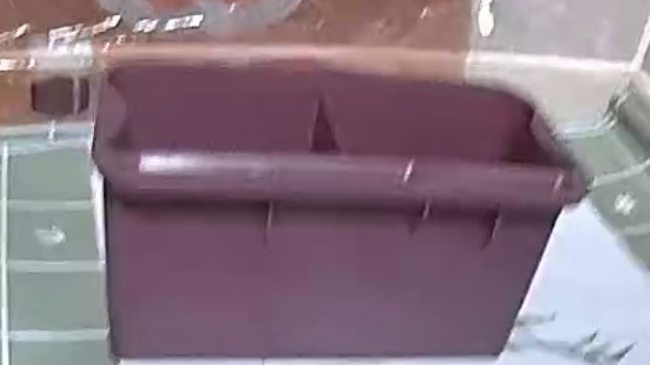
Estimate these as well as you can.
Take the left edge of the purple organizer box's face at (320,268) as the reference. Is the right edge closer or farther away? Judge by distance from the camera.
Farther away
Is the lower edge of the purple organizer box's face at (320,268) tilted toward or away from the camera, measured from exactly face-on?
Away
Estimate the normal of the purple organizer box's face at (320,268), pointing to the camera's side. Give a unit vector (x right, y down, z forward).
x=0.14, y=0.59, z=-0.79
